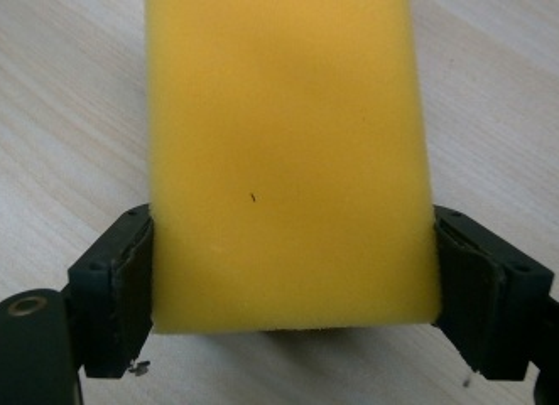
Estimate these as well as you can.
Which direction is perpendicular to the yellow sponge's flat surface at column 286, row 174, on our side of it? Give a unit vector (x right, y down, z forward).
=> [0.05, -0.08, -1.00]
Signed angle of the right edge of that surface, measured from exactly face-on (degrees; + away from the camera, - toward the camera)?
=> 4
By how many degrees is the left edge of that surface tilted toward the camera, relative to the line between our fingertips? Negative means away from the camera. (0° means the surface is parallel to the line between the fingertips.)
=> -1
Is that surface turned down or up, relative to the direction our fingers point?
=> up
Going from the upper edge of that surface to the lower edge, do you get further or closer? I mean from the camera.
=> closer
